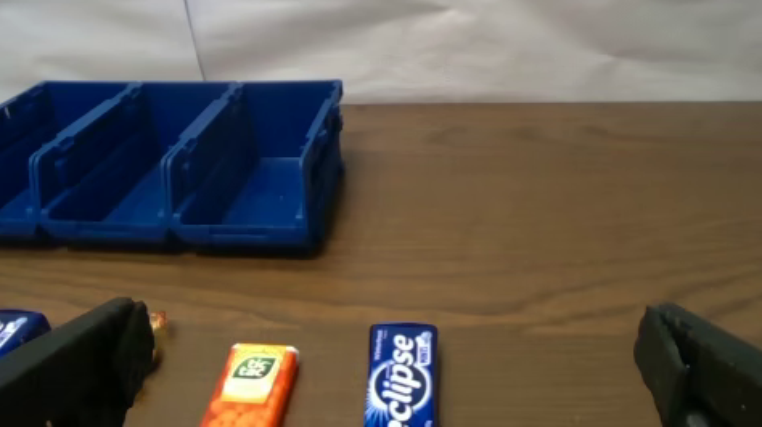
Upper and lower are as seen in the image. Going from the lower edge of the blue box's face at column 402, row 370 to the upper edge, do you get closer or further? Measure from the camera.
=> further
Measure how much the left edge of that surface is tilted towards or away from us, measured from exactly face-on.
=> away from us by 2 degrees
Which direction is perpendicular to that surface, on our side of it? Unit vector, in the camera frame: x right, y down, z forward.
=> (-0.06, -0.80, -0.59)
